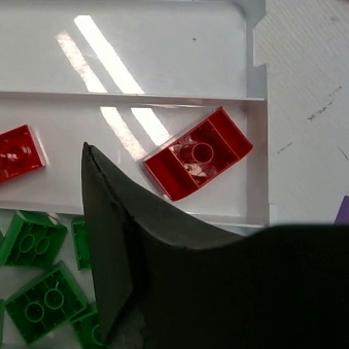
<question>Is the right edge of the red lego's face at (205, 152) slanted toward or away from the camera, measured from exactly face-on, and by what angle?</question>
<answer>away from the camera by 8 degrees</answer>
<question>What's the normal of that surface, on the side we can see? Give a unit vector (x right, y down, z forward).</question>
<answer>x=0.08, y=0.03, z=-1.00</answer>
